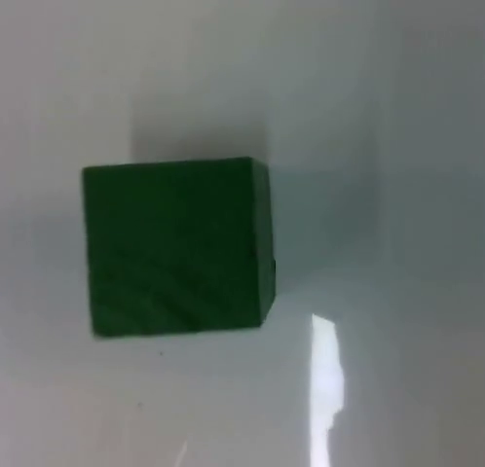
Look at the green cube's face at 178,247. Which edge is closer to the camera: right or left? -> the right edge
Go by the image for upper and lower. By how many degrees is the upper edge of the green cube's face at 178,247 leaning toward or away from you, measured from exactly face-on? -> toward me by 2 degrees
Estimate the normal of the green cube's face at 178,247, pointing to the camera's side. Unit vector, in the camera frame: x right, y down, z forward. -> (-0.17, 0.01, -0.99)
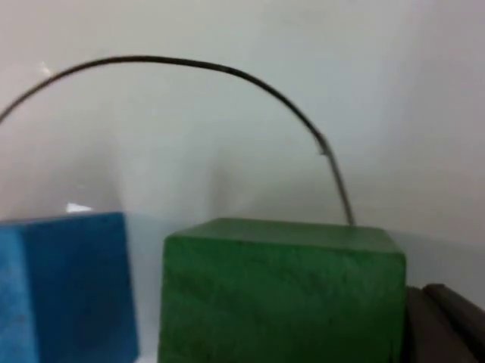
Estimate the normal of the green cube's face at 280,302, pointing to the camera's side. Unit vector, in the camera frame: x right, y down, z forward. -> (-0.14, -0.05, -0.99)
